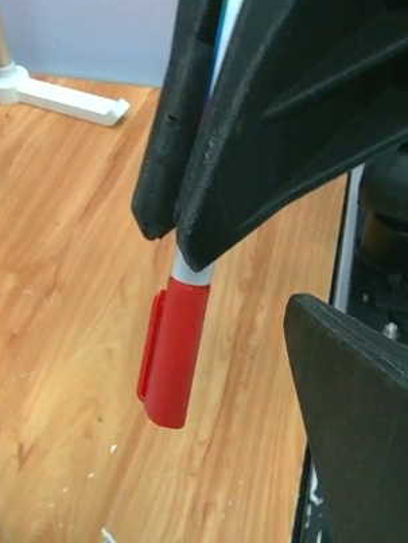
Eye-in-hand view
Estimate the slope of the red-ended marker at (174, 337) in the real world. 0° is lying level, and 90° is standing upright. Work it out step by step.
Ends: upper (191, 253); lower (157, 425)
Axis, lower to upper (right, down, forward): [0.19, -0.90, -0.38]
Up: [0.02, -0.63, -0.77]
Result: 61°
